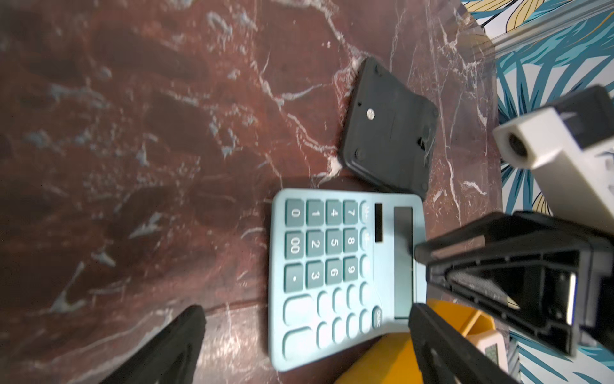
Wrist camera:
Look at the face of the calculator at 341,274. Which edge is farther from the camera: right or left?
right
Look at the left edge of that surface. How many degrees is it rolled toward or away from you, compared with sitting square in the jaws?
28° toward
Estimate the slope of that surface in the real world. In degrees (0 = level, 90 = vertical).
8°
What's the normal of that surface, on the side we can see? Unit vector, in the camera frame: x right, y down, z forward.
x=0.47, y=-0.05, z=-0.88
